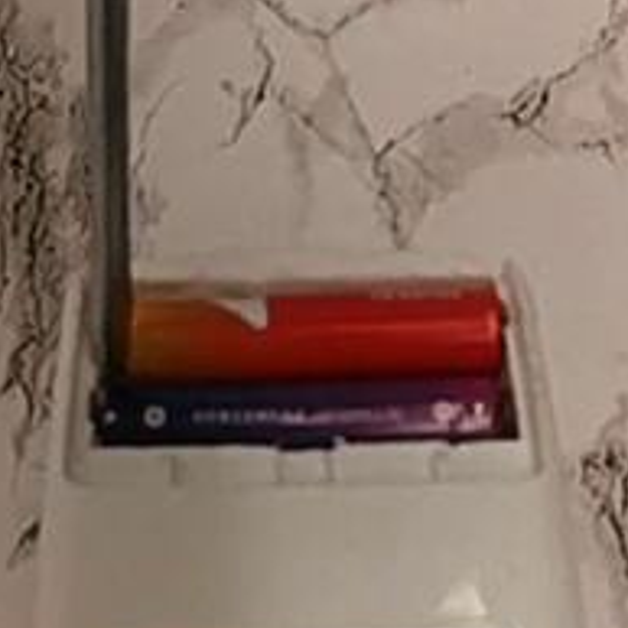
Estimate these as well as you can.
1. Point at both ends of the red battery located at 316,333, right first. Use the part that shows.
503,328 and 130,338
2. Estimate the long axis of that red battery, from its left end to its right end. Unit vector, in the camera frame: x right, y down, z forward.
x=1.00, y=-0.03, z=0.05
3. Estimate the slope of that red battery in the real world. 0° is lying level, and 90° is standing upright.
17°
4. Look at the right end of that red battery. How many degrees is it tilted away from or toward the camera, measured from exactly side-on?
away from the camera by 3°
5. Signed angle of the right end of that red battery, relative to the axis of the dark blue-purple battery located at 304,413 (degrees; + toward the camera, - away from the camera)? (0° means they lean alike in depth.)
-1
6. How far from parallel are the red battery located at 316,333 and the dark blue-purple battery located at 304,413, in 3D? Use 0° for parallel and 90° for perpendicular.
1°
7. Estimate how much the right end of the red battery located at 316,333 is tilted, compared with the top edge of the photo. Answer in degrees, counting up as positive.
2
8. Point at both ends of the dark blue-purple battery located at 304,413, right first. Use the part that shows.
512,409 and 95,414
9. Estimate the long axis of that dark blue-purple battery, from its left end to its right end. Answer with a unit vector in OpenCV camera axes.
x=1.00, y=-0.01, z=0.04
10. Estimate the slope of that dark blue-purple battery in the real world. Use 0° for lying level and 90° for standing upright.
17°
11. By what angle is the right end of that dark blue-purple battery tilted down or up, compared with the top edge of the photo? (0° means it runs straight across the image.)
up by 1°
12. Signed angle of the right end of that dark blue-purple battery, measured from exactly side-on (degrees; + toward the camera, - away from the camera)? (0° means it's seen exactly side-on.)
-2
